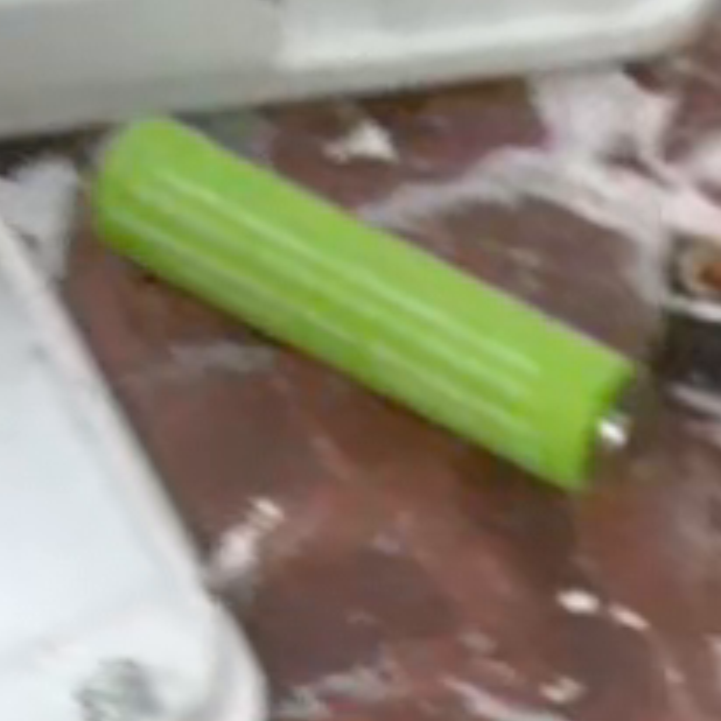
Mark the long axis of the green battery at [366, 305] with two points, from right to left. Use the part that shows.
[618, 438] and [96, 162]
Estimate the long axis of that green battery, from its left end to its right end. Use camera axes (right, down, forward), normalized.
x=0.82, y=0.38, z=-0.42
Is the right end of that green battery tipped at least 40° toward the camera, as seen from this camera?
no
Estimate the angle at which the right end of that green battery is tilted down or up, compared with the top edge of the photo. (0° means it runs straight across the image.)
28° down
